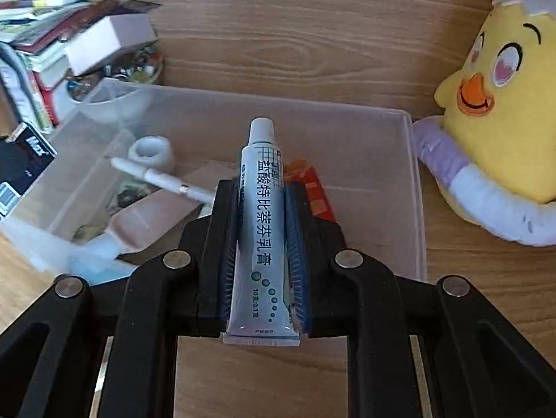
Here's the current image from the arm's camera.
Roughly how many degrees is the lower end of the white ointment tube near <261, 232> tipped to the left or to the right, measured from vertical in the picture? 2 degrees left
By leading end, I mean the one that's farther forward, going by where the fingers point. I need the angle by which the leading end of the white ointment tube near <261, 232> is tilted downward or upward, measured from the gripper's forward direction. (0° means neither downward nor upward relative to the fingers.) 29 degrees up
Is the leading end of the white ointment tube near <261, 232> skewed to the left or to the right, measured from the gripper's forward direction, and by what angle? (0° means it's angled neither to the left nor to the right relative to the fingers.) 2 degrees right
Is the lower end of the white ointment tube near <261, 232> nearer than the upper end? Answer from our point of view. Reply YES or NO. YES
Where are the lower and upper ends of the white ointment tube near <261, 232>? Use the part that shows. <257, 345> and <264, 118>
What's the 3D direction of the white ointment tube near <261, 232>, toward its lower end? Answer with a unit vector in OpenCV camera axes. [0.00, 0.87, -0.50]
